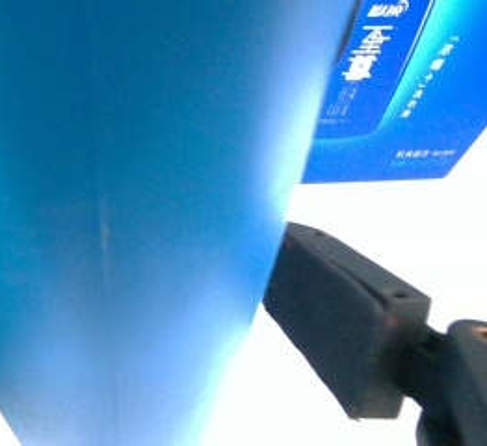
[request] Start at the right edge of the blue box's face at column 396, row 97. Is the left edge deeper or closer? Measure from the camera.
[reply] Closer.
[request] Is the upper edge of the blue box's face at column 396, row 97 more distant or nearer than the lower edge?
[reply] Nearer.
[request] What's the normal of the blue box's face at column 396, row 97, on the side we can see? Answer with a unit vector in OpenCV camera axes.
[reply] x=0.29, y=0.71, z=-0.64
